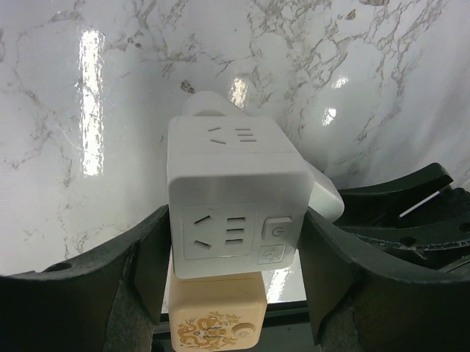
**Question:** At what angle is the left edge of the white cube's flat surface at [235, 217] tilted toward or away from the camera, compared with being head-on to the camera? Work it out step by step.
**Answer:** Normal (right, down, forward): [0.17, 0.53, -0.83]
Result: toward by 13°

